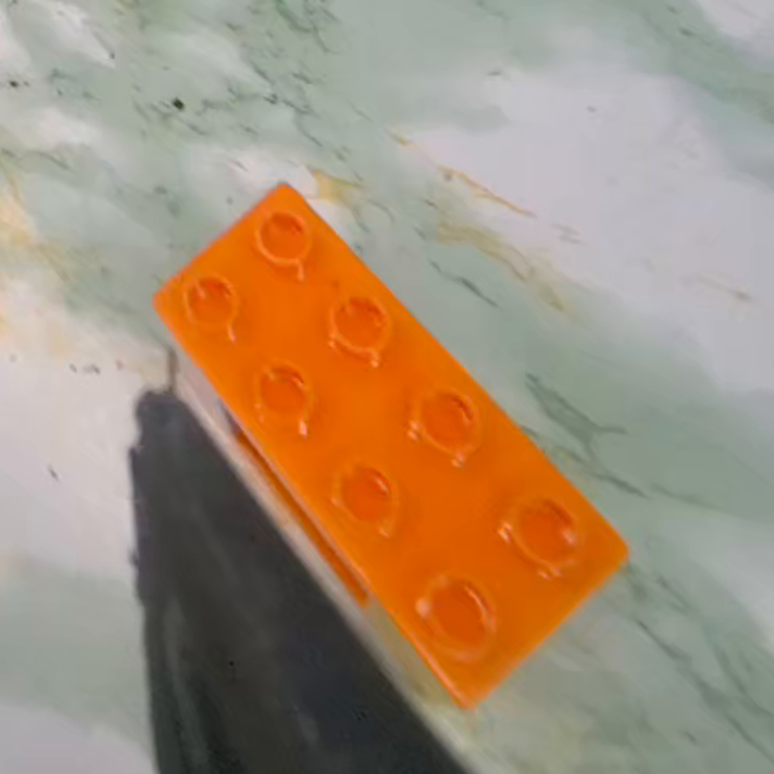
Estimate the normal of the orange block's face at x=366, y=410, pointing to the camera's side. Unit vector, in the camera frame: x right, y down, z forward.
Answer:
(0.11, -0.19, -0.98)
